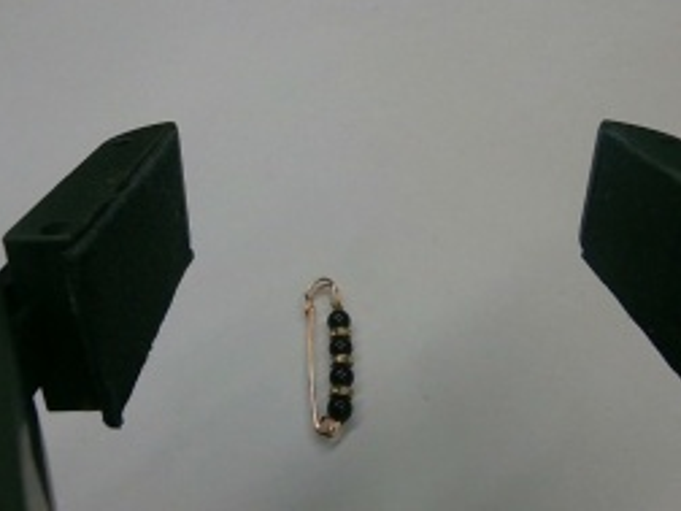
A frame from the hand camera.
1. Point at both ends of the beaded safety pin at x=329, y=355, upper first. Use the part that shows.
x=323, y=279 and x=335, y=436
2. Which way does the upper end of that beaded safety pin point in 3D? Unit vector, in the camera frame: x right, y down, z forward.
[-0.08, -0.74, 0.67]
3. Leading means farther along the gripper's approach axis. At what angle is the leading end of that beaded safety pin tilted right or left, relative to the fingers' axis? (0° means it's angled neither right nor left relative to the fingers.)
left by 5 deg
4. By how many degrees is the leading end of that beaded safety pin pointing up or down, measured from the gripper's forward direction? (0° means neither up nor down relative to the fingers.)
up by 24 deg
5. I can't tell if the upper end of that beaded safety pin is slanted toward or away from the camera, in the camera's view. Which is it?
away
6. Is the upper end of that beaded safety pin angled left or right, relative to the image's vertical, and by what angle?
left by 4 deg
